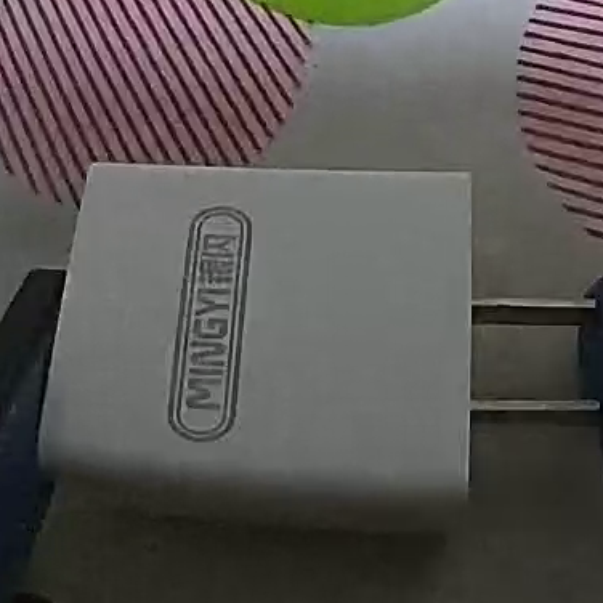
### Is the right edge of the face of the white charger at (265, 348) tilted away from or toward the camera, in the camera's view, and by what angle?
toward the camera by 8 degrees

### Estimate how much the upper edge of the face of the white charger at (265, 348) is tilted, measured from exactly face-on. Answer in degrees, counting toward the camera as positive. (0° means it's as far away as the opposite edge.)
-21

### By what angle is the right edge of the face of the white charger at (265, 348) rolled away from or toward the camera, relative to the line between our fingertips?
toward the camera by 4 degrees

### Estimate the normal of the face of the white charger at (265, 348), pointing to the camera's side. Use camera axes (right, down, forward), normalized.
(-0.10, -0.40, -0.91)

